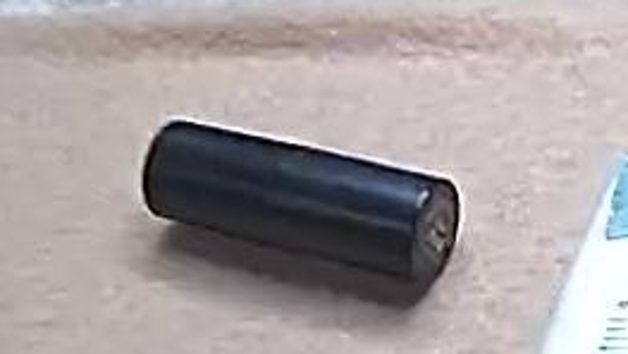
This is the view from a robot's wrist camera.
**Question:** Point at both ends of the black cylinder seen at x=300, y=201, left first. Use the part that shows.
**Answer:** x=145, y=161 and x=454, y=242

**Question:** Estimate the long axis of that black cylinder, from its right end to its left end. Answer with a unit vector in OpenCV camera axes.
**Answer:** [-0.85, -0.22, 0.47]

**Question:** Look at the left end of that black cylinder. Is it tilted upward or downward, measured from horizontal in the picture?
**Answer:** up

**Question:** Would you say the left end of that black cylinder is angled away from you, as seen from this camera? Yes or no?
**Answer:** yes

